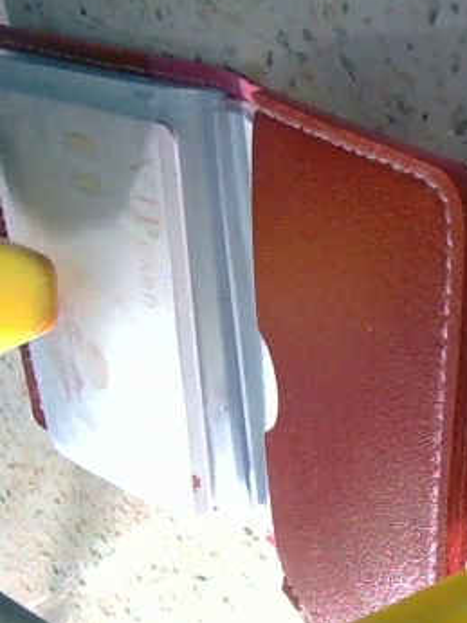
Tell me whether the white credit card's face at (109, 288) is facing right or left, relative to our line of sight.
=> Left.
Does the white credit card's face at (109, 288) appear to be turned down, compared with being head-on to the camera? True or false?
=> True.
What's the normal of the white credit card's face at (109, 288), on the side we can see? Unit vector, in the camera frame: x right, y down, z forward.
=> (-0.81, 0.24, -0.54)
